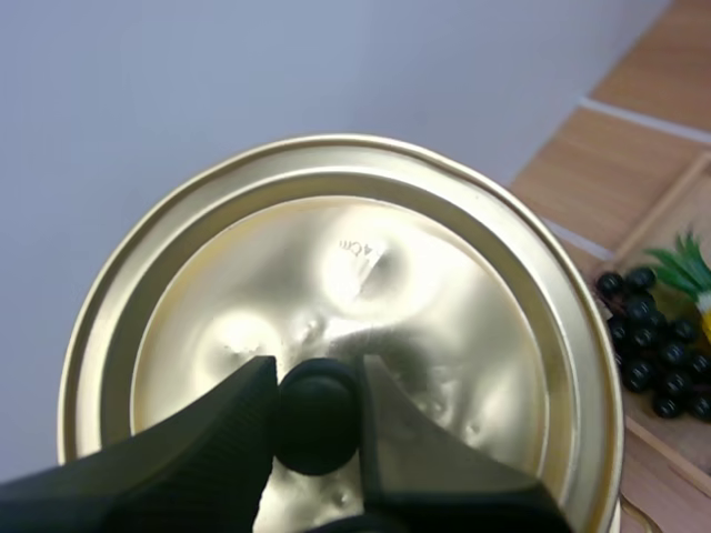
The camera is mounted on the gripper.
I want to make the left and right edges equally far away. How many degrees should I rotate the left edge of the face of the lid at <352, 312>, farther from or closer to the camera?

turn it closer to the camera by 7°

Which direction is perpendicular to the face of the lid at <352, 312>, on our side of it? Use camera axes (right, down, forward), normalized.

[-0.12, -0.11, -0.99]

